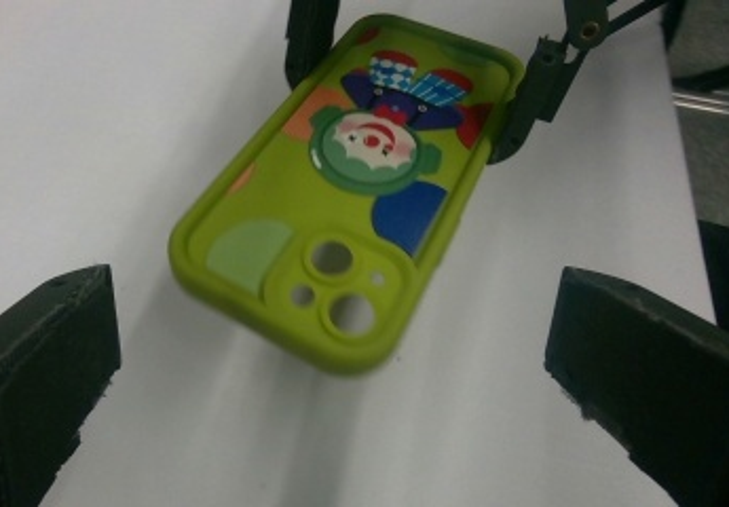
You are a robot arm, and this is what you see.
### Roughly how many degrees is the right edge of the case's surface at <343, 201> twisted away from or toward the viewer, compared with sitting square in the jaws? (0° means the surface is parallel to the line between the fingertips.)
0°

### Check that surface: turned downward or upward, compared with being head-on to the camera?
Upward

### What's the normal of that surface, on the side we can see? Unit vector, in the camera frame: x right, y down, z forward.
(0.13, -0.52, -0.85)

